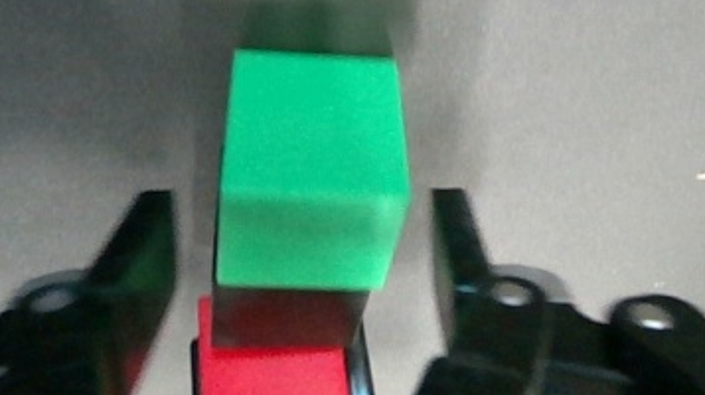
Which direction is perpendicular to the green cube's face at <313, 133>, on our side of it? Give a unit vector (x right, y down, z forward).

x=0.12, y=-0.59, z=-0.80

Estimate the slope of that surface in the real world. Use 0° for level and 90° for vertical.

85°

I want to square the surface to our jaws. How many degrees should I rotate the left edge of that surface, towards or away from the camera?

turn it 8° away from the camera

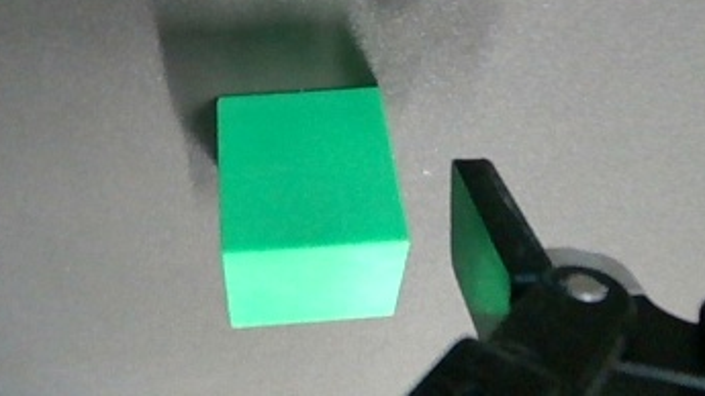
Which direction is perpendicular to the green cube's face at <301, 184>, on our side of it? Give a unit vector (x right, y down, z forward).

x=0.08, y=-0.42, z=-0.90

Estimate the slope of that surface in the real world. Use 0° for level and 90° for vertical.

86°

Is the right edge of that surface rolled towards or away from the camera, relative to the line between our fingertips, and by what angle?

1° away

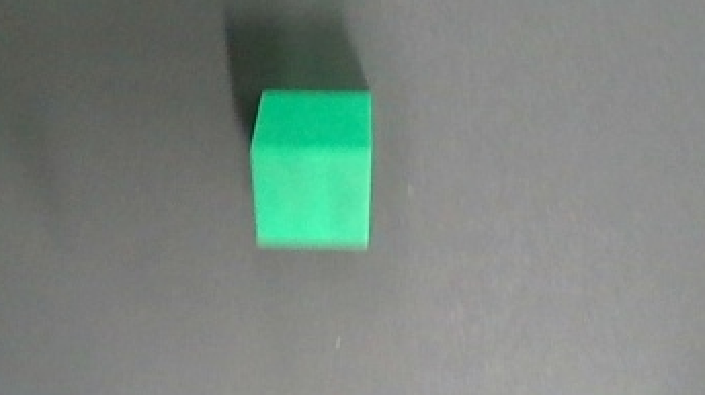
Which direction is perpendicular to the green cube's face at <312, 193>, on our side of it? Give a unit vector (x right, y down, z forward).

x=-0.03, y=0.55, z=-0.83

